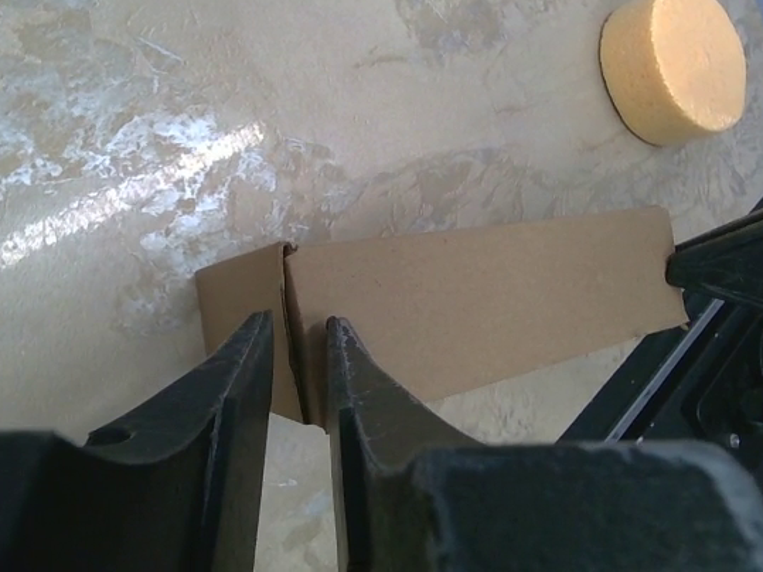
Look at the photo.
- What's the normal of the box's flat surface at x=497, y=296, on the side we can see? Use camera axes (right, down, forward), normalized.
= x=0.53, y=-0.11, z=-0.84
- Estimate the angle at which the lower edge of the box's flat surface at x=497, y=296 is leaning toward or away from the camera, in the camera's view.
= Toward by 8°
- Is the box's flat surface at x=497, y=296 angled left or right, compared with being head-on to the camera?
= Right
